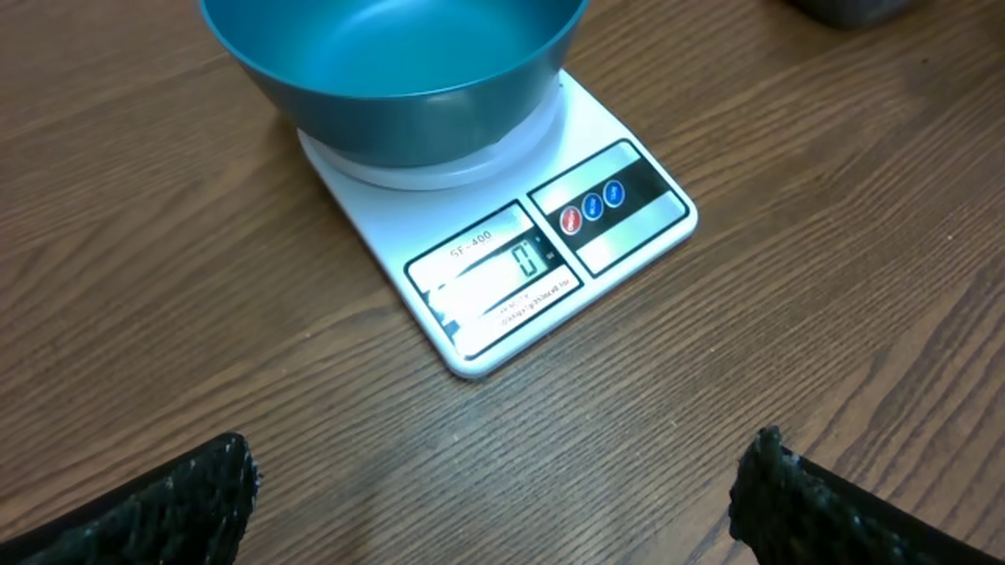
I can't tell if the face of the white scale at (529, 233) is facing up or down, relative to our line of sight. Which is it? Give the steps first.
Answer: Normal (right, down, forward): [0.08, -0.37, -0.93]
Result: Up
